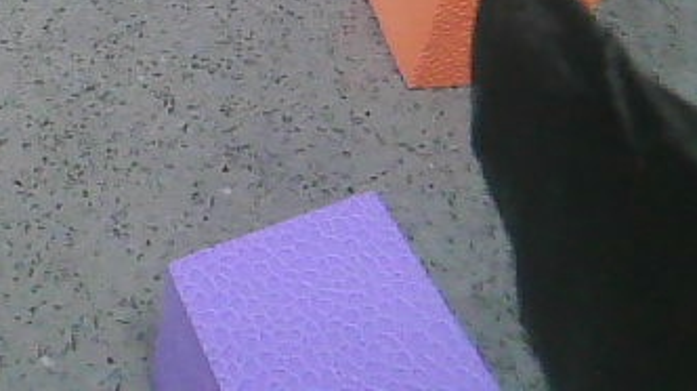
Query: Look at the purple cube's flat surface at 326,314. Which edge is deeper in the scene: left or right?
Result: the right edge
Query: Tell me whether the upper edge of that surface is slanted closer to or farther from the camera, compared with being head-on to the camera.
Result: farther from the camera
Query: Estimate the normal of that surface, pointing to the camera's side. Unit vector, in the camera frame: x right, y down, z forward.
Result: x=0.19, y=-0.56, z=-0.81
